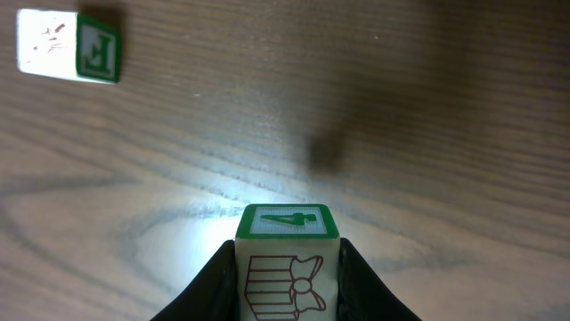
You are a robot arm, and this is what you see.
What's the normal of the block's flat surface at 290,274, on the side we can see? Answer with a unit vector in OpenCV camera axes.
(-0.01, 0.15, -0.99)
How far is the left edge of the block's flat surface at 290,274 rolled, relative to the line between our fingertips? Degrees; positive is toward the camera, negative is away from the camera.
-1
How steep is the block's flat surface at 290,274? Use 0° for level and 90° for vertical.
7 deg
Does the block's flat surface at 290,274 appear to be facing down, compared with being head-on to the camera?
yes
